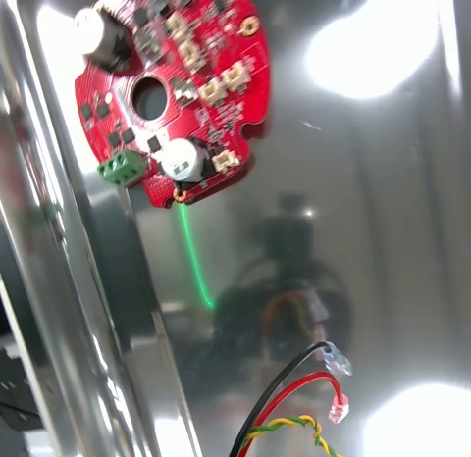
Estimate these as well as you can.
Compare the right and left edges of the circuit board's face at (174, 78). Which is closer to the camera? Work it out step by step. Normal (right, down, forward): (-0.29, 0.04, -0.95)
Result: The right edge.
